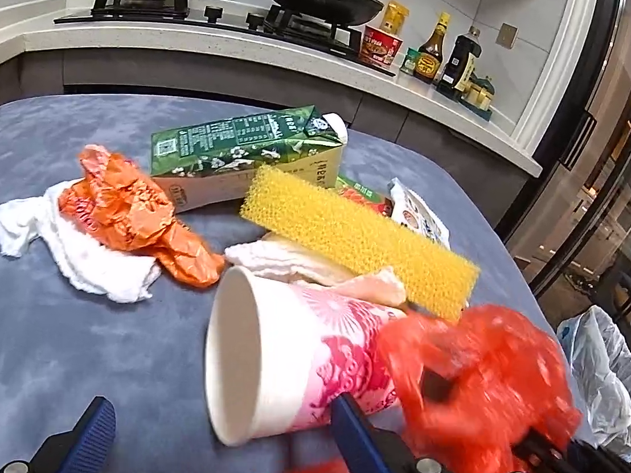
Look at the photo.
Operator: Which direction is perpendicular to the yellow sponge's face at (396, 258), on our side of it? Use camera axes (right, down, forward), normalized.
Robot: x=-0.01, y=-0.37, z=-0.93
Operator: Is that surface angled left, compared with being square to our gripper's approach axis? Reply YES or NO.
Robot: YES
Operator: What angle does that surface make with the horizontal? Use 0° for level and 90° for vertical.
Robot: 36 degrees
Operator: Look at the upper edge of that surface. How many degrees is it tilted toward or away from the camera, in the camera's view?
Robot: away from the camera by 19 degrees
